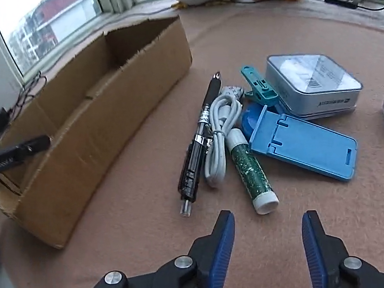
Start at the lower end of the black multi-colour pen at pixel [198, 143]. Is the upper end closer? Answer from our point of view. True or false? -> false
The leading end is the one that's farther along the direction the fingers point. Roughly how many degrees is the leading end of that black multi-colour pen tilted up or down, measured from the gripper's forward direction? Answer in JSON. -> {"direction": "up", "degrees": 39}
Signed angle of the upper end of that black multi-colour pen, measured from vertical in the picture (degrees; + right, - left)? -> 13
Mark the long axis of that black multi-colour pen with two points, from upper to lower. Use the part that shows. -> [217, 71] and [184, 216]
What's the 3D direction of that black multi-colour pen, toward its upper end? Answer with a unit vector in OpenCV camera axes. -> (0.20, -0.78, 0.60)
